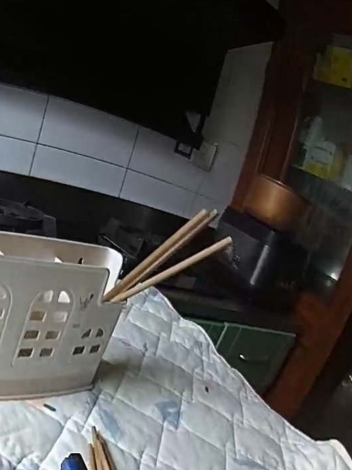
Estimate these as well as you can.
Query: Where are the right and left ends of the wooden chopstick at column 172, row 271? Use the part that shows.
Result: column 232, row 240 and column 113, row 302
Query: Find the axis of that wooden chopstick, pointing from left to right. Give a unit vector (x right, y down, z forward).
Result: [0.88, -0.48, 0.00]
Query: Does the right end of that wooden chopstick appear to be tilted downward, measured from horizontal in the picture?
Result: No.
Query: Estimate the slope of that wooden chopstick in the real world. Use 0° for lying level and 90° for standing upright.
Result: 49 degrees.
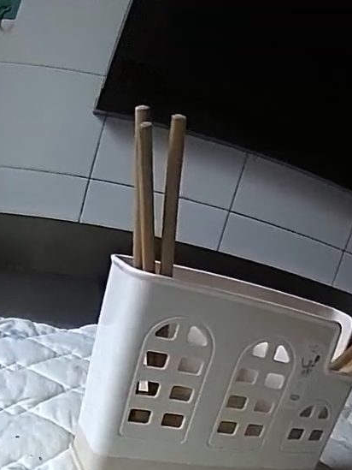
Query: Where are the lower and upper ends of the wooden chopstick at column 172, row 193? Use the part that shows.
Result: column 165, row 275 and column 178, row 114
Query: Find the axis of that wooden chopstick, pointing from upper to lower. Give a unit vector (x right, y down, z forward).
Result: [-0.08, 0.89, 0.46]
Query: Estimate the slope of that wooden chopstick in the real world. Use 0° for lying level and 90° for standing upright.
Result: 65 degrees.
